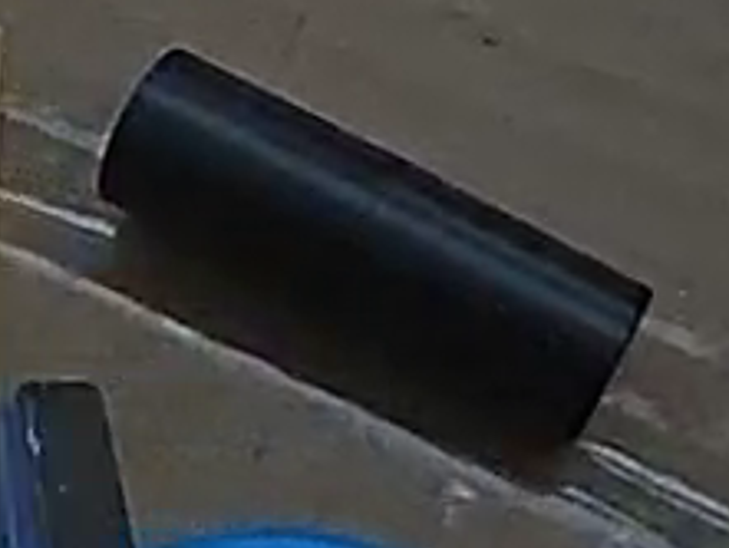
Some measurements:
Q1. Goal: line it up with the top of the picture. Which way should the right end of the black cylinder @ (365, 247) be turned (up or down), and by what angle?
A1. Turn it 29° up.

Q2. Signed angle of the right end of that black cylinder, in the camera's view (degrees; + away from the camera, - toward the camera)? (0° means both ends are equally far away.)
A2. -4

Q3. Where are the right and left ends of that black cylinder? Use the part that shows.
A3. (607, 384) and (121, 110)

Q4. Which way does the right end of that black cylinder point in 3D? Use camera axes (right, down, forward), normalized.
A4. (0.87, 0.49, -0.06)

